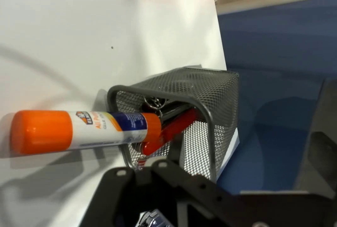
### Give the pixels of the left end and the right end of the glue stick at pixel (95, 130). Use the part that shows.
(10, 132) and (161, 129)

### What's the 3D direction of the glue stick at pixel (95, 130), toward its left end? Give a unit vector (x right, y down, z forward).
(-0.67, -0.04, -0.74)

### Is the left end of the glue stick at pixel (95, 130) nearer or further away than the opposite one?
Nearer

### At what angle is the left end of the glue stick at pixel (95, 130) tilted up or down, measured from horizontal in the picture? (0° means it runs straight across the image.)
Down by 1°

